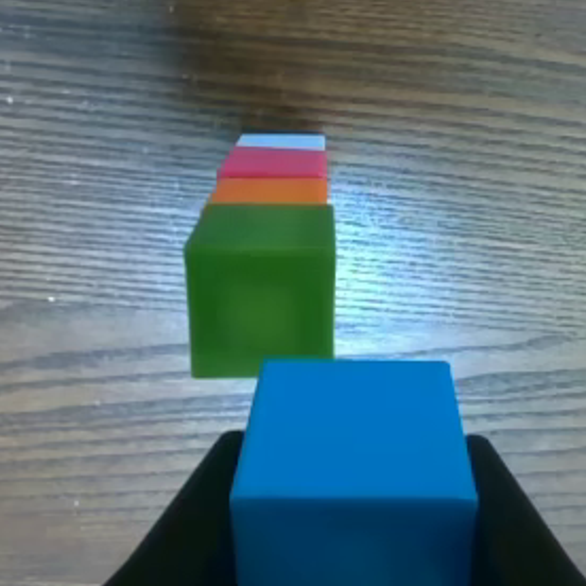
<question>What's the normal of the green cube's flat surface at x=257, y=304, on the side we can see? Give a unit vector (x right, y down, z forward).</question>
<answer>[-0.08, 0.38, -0.92]</answer>
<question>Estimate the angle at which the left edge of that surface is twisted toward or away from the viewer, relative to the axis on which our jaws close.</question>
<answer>4° toward</answer>
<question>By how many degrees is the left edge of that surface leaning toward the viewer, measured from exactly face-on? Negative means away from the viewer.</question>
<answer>-8</answer>
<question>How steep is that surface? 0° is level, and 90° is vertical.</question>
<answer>2°</answer>
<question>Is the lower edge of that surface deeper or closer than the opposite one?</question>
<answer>deeper</answer>
